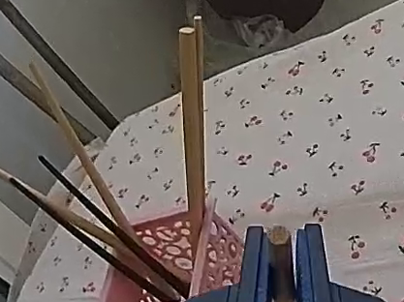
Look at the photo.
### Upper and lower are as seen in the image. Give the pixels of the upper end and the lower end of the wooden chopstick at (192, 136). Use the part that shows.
(188, 26) and (198, 247)

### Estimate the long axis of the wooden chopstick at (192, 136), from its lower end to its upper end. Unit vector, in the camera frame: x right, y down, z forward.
(-0.03, -0.85, -0.52)

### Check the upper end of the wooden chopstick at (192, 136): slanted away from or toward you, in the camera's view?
toward me

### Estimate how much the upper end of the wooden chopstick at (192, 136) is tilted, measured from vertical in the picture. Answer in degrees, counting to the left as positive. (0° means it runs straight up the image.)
3

